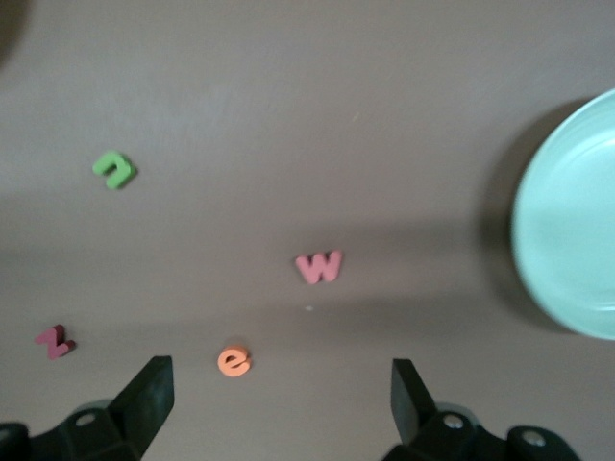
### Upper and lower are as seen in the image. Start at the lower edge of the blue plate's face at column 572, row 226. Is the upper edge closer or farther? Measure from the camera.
closer

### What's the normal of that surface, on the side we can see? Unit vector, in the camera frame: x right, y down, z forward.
x=0.05, y=0.15, z=-0.99

